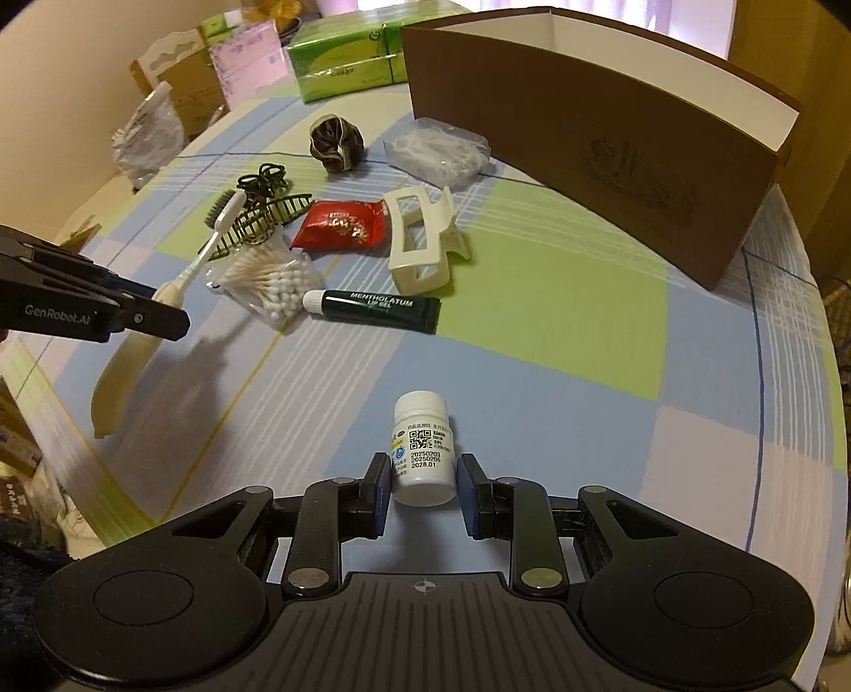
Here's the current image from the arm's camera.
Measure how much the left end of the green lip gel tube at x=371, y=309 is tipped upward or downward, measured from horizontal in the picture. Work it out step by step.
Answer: Ends: left x=303, y=301; right x=439, y=319
Result: 7° up.
